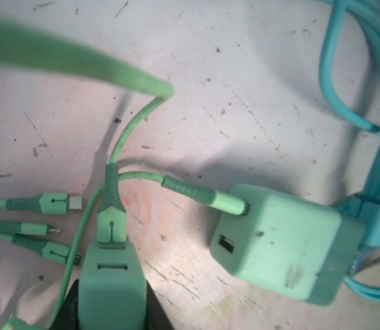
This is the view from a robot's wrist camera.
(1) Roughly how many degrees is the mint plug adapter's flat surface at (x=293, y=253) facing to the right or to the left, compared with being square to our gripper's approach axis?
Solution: 3° left
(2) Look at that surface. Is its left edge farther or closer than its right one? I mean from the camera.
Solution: closer
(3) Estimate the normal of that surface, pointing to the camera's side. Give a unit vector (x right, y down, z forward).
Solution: [0.36, 0.02, -0.93]
